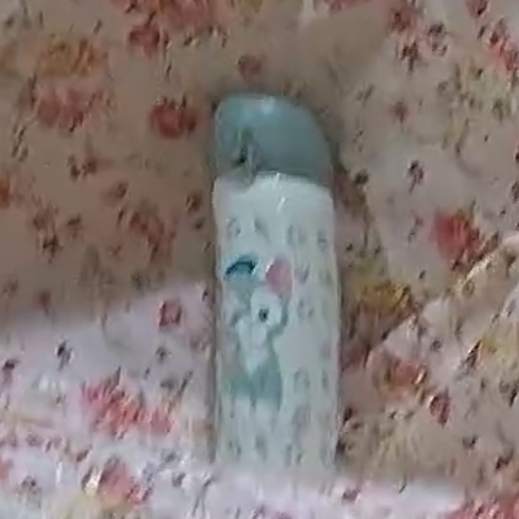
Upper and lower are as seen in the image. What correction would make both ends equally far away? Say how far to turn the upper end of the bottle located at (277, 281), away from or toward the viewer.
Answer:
turn it toward the viewer by 4 deg
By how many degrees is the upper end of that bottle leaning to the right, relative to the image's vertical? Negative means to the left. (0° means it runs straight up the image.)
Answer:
-3
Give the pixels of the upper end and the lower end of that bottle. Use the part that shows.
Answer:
(261, 92) and (278, 472)
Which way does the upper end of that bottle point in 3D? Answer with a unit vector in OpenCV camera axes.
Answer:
(0.03, -1.00, 0.08)
